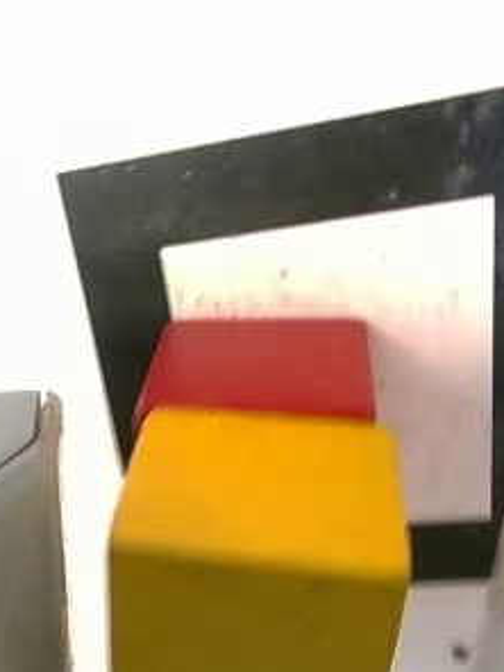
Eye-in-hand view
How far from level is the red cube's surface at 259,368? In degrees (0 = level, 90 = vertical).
88°

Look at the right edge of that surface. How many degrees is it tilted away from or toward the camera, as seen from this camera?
1° toward

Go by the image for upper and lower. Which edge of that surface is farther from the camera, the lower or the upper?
upper

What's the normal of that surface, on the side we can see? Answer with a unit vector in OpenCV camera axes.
(-0.01, -0.91, -0.42)

